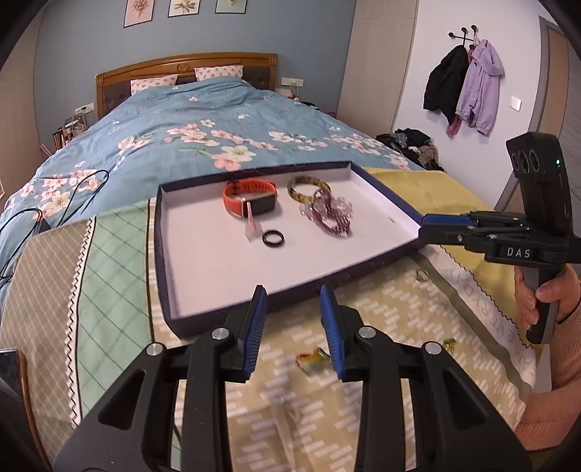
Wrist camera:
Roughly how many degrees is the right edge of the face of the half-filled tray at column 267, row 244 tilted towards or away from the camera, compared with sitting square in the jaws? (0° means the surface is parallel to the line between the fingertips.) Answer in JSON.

{"direction": "away", "degrees": 7}

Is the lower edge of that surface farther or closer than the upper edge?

closer

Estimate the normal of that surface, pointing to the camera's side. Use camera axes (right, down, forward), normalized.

[0.12, -0.73, -0.67]

